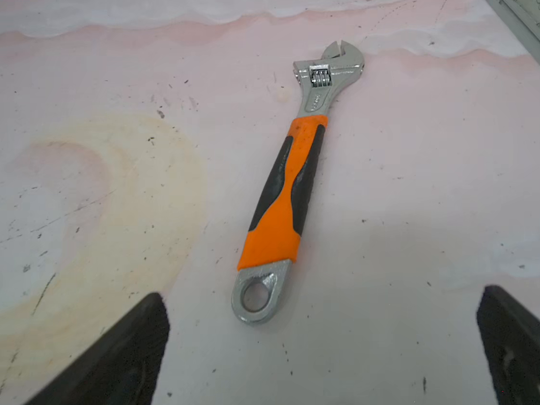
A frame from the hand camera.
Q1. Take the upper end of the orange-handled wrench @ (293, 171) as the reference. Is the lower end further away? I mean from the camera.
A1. no

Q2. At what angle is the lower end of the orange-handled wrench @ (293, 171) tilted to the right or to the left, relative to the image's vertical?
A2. 18° left

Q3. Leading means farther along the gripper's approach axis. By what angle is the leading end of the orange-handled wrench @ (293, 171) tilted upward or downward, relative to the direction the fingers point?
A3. 21° up

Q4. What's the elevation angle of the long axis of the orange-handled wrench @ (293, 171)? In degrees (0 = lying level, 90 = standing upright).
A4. 1°

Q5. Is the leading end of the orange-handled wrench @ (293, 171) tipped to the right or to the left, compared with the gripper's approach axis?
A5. right

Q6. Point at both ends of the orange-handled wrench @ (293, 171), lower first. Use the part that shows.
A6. (245, 322) and (336, 37)

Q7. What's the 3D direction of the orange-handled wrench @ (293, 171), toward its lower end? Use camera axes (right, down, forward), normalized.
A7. x=-0.31, y=0.84, z=-0.44

